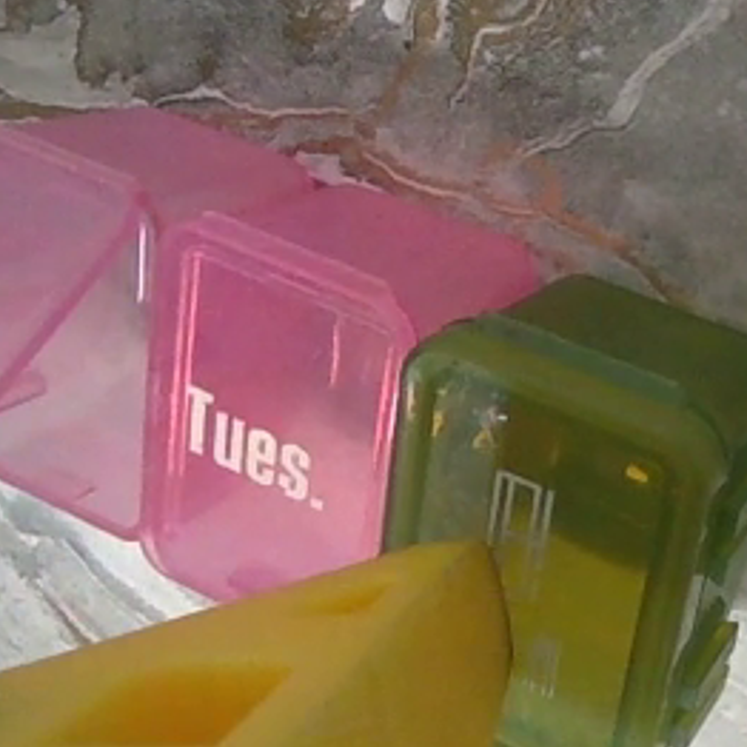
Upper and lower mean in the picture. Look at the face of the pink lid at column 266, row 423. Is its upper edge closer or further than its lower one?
Closer.
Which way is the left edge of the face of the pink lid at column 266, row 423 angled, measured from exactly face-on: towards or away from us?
Away from us.
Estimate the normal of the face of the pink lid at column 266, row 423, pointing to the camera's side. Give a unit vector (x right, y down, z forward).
x=-0.60, y=0.34, z=-0.72
